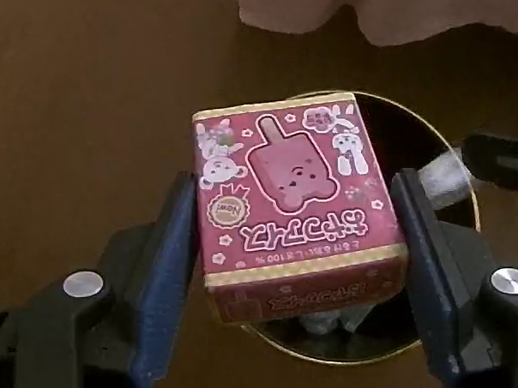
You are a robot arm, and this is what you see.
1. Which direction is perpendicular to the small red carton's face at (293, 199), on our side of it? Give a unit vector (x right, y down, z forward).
(-0.09, -0.60, -0.80)
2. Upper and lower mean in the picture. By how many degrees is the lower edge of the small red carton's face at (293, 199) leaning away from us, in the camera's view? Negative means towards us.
-36
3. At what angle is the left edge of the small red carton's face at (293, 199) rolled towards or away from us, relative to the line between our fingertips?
4 degrees away
